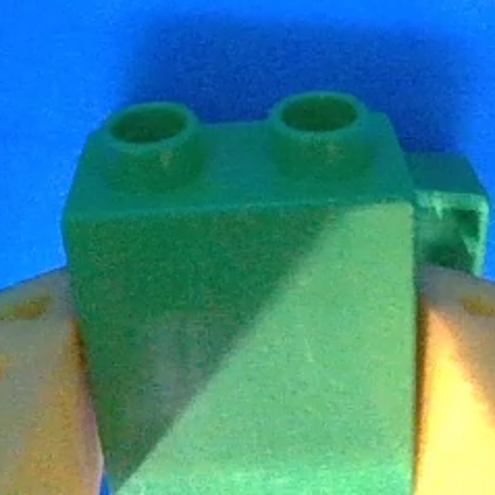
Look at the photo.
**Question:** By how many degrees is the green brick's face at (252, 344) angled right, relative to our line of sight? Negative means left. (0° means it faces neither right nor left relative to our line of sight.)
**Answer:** 1

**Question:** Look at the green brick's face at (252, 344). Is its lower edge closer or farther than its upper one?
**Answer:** farther

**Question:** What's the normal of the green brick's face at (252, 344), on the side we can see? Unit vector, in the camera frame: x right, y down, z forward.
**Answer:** x=0.00, y=0.53, z=-0.85

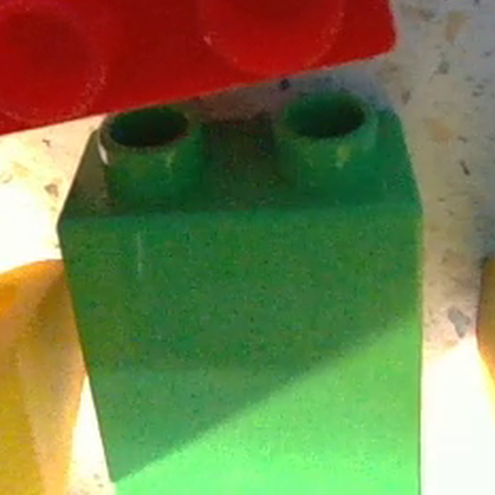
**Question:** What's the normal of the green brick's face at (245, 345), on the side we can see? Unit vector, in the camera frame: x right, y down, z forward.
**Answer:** x=-0.03, y=0.63, z=-0.78

